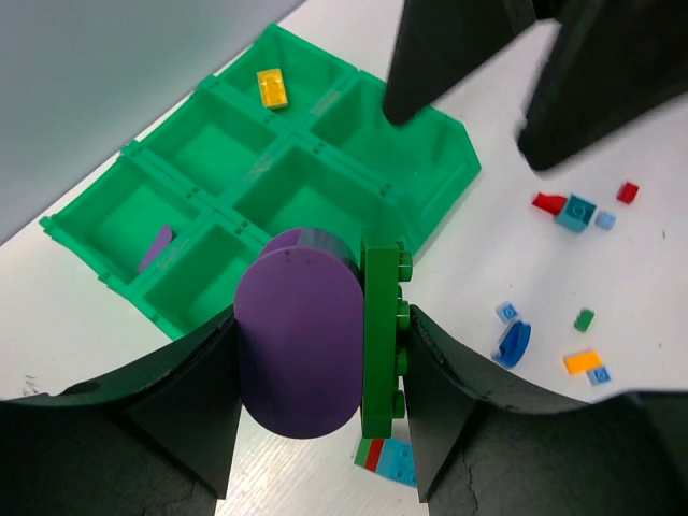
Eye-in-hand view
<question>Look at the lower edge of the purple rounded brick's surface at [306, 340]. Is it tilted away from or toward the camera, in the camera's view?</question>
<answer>Away.</answer>
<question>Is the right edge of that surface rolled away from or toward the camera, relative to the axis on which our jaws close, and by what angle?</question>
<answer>Away by 1°.</answer>
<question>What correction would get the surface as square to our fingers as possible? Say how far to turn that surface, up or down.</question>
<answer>Turn it down by 37°.</answer>
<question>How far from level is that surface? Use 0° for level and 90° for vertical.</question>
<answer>37°.</answer>
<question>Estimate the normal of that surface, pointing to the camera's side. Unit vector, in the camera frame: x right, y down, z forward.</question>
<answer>[0.01, 0.23, -0.97]</answer>
